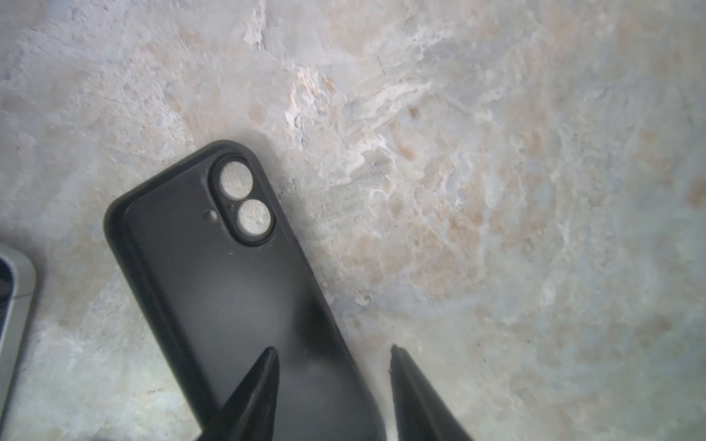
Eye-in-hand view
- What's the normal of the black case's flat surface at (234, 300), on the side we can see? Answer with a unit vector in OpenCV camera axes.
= (0.04, 0.07, -1.00)
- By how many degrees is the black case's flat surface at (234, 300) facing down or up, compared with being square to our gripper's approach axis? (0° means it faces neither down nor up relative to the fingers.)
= Up by 23 deg.
